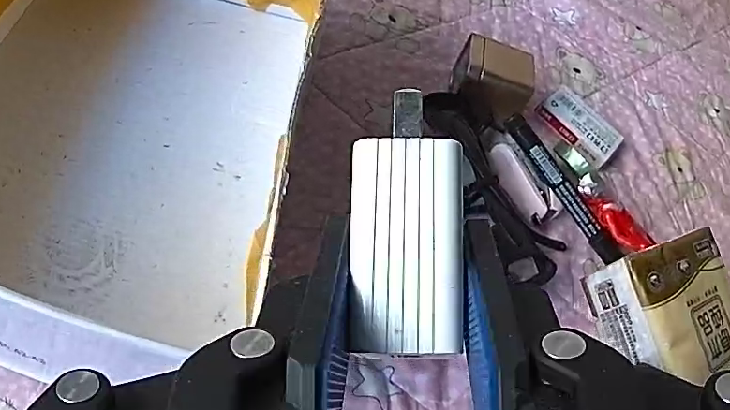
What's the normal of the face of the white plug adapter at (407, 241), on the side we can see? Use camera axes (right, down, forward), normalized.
x=-0.10, y=-0.23, z=-0.97
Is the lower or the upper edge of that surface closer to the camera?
the lower edge
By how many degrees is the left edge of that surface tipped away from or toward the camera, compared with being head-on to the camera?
away from the camera by 2 deg
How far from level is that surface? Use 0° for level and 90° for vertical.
27 deg
